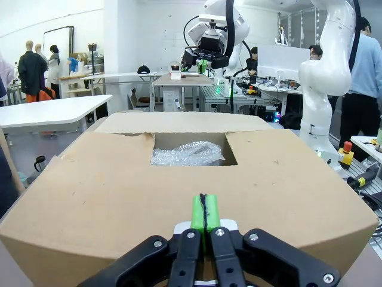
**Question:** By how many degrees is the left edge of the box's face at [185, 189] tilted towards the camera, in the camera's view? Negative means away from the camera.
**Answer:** 1

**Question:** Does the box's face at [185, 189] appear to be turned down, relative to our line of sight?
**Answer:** no

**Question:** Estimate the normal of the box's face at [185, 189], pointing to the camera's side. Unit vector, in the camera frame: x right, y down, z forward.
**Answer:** [0.02, -0.92, -0.38]

